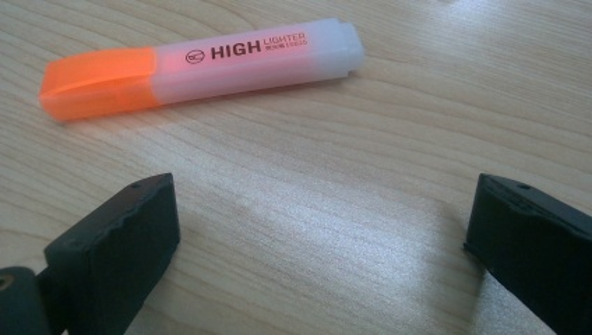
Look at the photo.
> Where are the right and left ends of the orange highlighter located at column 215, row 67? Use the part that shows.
column 363, row 43 and column 37, row 96
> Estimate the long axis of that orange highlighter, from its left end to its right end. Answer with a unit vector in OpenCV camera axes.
x=0.98, y=-0.19, z=0.08
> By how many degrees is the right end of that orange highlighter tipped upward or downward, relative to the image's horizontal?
Up by 9 degrees
